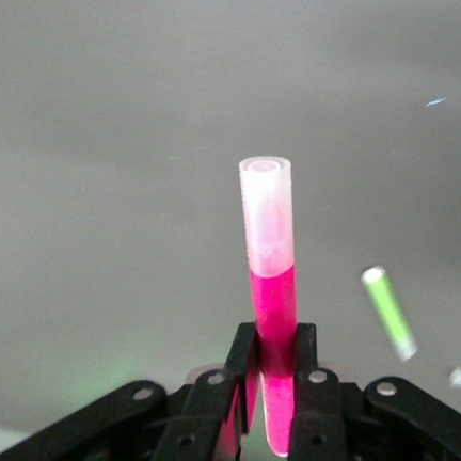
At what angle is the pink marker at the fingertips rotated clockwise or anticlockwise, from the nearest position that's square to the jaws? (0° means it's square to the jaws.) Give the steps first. Ends: lower (283,454); upper (264,156)
Axis, upper to lower (right, down, forward): (0.10, 0.89, 0.45)
Fingers: (0.18, -0.14, 0.97)
Result: 0°
